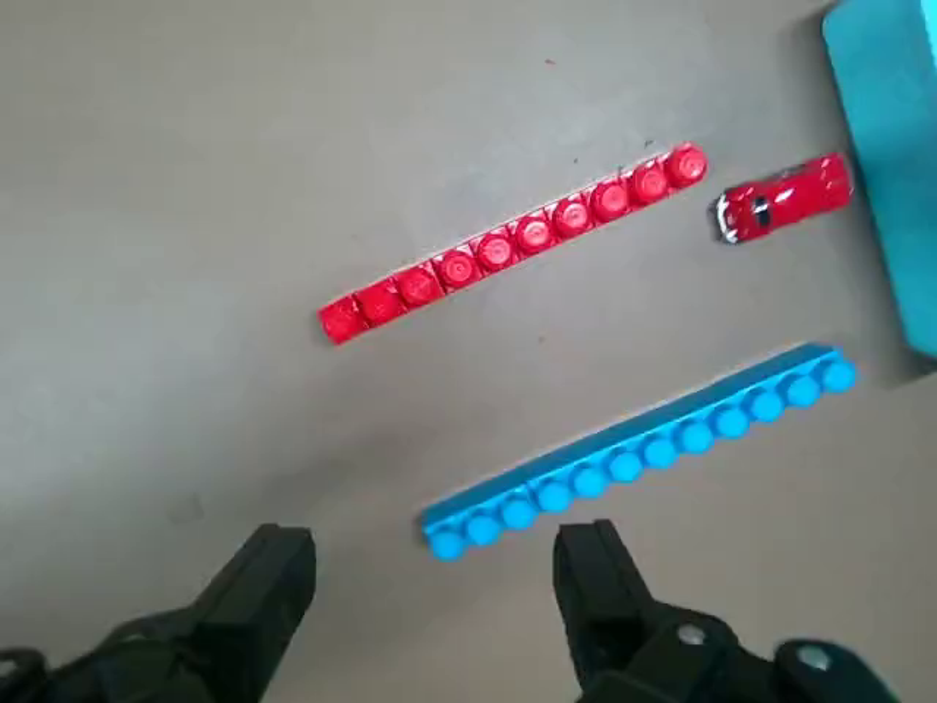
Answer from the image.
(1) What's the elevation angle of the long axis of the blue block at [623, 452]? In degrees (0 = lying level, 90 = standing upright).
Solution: 1 deg
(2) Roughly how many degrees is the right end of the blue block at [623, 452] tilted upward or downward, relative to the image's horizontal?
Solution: Up by 23 deg
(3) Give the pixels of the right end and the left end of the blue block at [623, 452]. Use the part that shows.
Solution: [847, 355] and [425, 537]
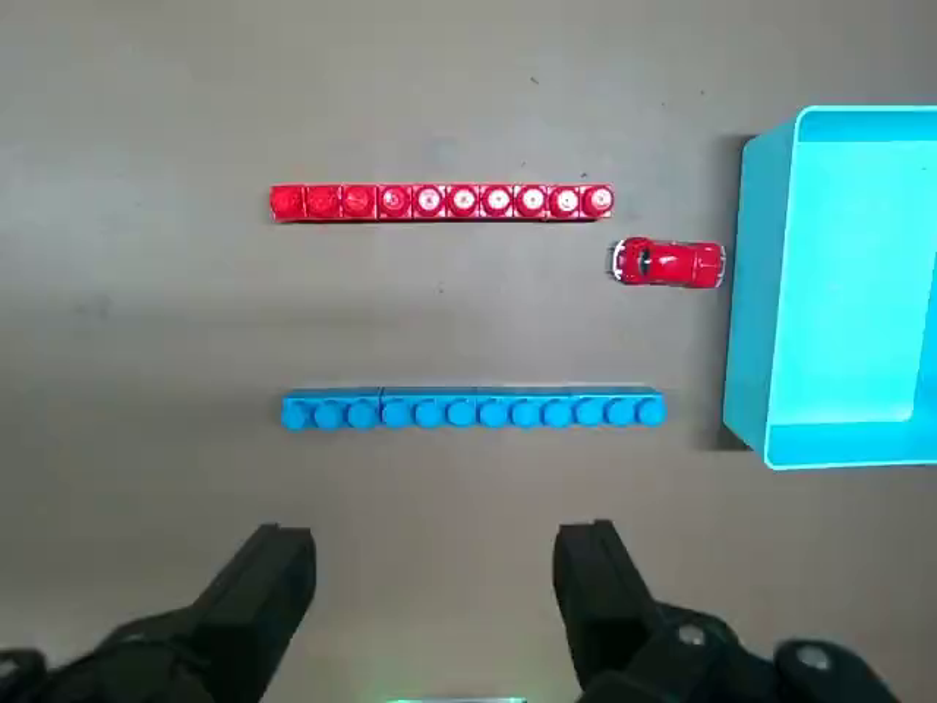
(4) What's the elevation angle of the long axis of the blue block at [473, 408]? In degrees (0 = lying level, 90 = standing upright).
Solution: 1 deg
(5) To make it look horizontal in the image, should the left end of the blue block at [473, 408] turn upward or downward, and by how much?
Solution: 0 deg
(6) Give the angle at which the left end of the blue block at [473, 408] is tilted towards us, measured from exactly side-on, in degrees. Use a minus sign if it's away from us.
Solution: 5
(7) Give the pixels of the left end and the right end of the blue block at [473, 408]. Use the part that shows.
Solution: [282, 409] and [665, 406]
